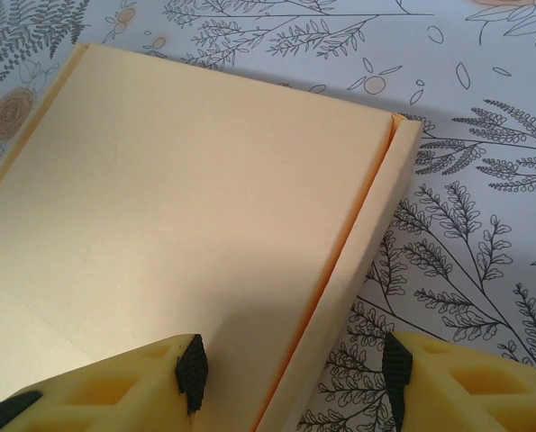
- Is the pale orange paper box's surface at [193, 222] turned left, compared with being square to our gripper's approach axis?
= yes
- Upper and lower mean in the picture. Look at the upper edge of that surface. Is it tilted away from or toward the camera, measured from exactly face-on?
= away from the camera
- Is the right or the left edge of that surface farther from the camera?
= the left edge
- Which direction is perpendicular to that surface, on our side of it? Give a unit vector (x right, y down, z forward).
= (-0.32, -0.30, -0.90)
